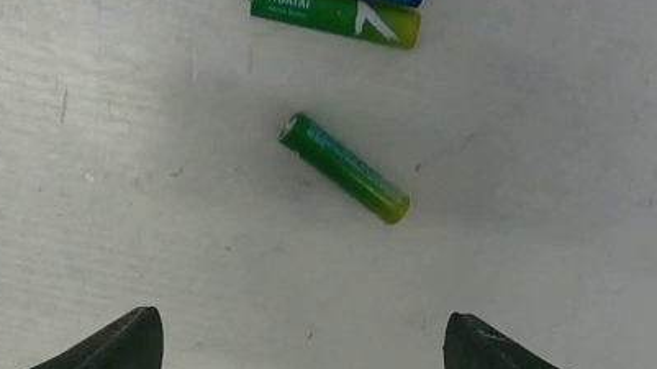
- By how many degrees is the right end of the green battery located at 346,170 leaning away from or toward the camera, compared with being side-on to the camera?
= 18° away from the camera.
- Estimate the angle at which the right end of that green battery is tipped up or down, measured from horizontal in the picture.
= 38° down.
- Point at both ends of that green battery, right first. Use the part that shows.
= 404,216 and 287,124
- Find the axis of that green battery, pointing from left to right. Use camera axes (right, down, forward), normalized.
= x=0.76, y=0.58, z=0.29
